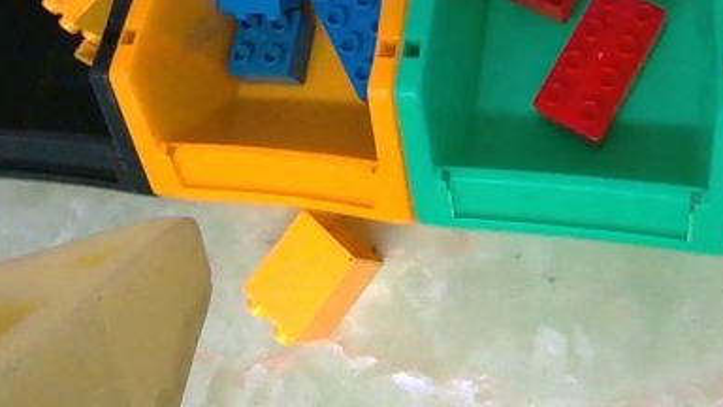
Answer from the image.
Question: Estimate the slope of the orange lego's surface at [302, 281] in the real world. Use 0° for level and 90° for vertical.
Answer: 0 degrees

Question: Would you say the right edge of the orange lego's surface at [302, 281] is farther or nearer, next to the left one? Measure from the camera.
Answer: Nearer

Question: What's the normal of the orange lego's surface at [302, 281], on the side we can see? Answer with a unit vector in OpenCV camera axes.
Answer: [-0.37, -0.13, -0.92]

